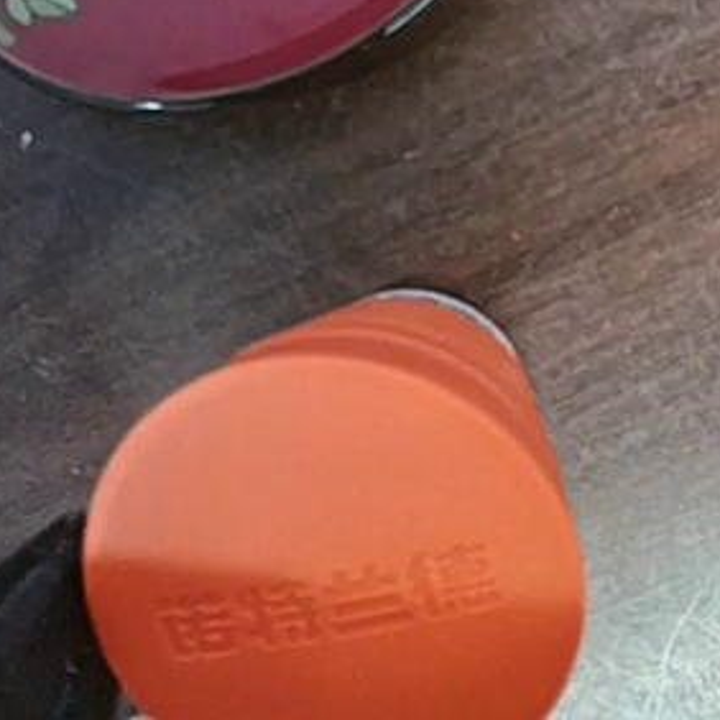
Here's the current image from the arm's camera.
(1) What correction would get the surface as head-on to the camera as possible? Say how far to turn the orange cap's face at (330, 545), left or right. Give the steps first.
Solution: Normal (right, down, forward): x=-0.12, y=0.13, z=-0.98
Result: turn it 10 deg right
